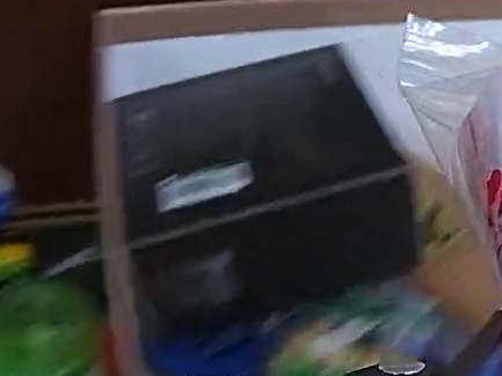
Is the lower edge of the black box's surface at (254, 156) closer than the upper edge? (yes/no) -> yes
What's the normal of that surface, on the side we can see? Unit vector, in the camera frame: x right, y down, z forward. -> (-0.07, -0.75, -0.66)
